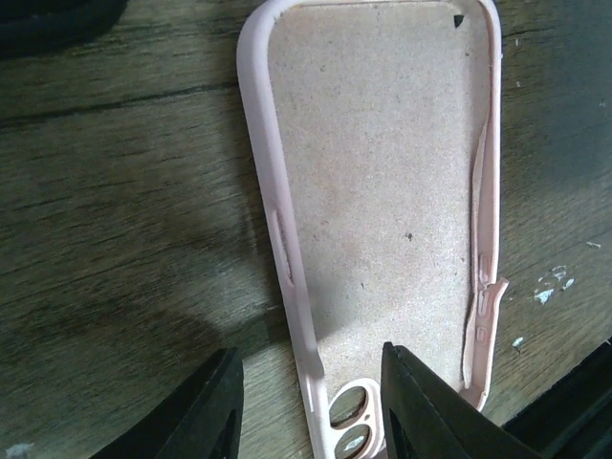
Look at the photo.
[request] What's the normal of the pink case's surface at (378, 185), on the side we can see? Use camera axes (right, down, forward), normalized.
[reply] [0.45, 0.24, -0.86]
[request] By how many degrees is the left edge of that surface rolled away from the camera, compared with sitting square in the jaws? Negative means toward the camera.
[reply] -28
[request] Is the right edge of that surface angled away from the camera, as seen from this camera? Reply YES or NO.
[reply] YES
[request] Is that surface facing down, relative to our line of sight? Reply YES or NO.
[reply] YES
